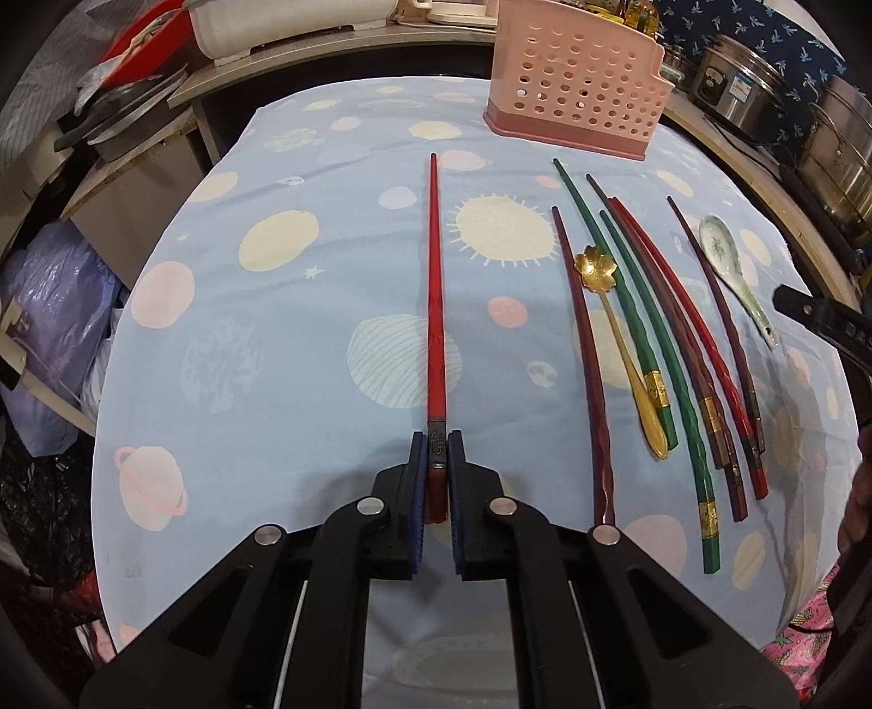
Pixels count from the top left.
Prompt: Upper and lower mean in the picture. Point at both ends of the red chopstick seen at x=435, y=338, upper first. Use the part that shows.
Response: x=433, y=154 and x=438, y=522

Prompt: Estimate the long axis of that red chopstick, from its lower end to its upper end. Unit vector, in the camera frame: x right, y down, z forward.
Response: (-0.01, -0.87, 0.49)

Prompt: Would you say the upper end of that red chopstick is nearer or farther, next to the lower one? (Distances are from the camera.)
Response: Farther.

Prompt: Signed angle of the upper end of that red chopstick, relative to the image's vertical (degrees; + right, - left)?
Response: -1

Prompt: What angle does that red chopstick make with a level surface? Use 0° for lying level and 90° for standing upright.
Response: 1°.

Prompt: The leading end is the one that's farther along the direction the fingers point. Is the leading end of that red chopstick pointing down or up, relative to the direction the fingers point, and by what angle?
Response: Up by 45°.

